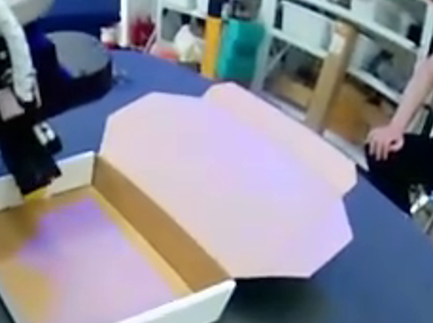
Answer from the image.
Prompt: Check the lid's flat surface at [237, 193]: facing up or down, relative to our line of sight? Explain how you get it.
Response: Normal (right, down, forward): (0.04, -0.77, -0.64)
Result: up

